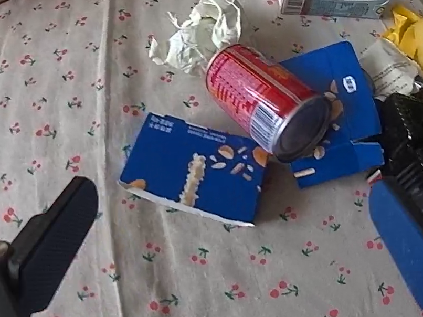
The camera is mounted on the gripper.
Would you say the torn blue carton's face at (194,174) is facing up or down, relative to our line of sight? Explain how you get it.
Normal (right, down, forward): x=0.06, y=-0.37, z=-0.93
Result: Up

